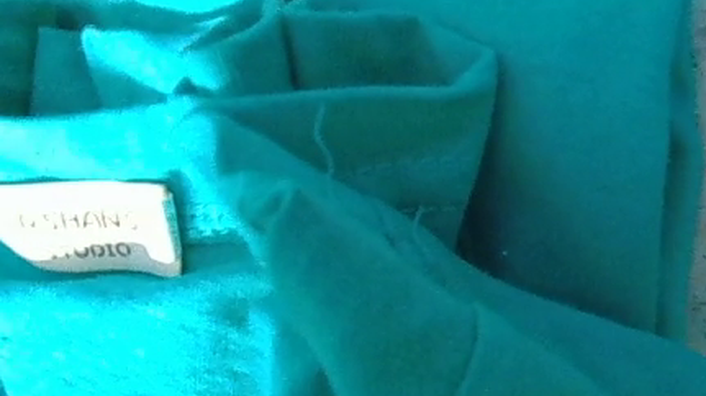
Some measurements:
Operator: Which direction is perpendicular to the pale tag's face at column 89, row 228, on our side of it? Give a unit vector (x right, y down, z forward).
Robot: (-0.47, 0.34, -0.81)
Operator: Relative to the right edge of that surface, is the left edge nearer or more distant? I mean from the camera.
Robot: more distant
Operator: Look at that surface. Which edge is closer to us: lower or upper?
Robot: the upper edge
